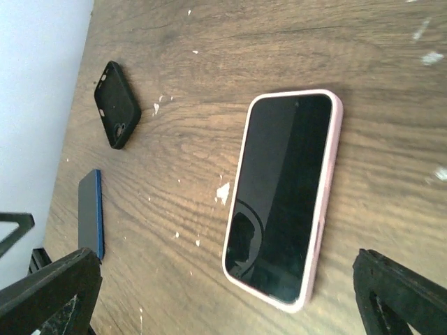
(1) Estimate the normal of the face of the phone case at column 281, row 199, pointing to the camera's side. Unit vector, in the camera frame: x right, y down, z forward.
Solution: [-0.69, -0.13, -0.71]
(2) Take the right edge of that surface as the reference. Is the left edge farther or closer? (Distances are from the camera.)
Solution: Farther
